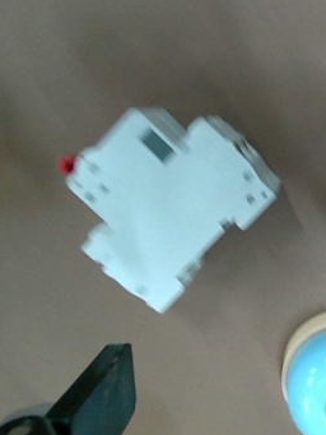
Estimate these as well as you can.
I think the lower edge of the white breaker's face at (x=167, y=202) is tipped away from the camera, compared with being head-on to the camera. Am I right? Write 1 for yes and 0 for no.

1

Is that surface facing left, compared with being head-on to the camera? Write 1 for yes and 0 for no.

1

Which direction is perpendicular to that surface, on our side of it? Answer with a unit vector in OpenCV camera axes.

[-0.30, 0.23, -0.93]

